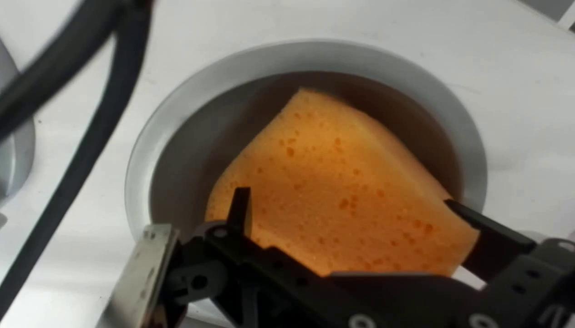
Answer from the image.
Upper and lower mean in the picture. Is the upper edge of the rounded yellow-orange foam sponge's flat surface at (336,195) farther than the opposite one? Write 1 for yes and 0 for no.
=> 0
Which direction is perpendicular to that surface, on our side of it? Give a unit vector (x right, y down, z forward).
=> x=-0.24, y=0.14, z=-0.96
